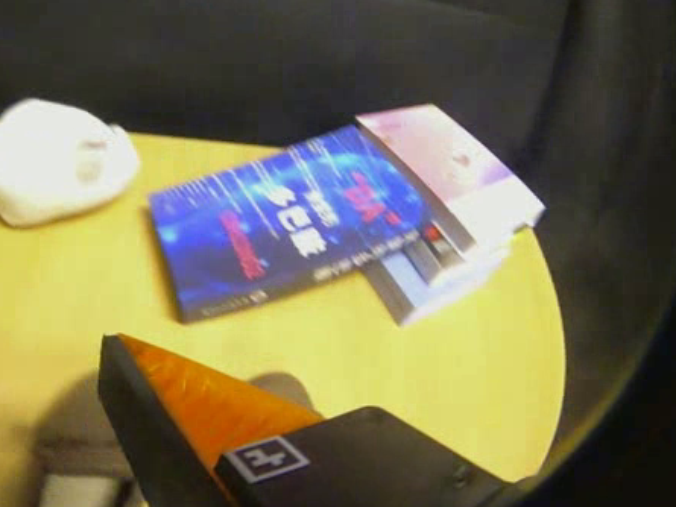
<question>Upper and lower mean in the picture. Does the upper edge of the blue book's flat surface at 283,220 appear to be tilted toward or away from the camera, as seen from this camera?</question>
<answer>away</answer>
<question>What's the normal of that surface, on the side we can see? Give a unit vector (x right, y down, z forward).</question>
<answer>x=0.08, y=-0.58, z=-0.81</answer>
